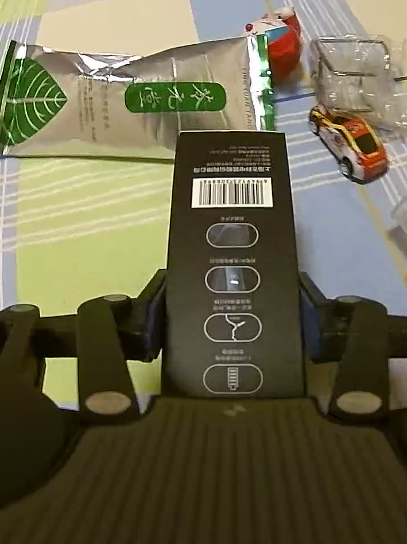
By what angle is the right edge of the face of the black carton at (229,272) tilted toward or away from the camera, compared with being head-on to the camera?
0 degrees
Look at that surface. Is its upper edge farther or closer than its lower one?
Farther
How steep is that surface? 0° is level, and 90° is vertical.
2 degrees
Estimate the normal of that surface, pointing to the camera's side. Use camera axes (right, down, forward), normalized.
[-0.06, -0.38, -0.92]
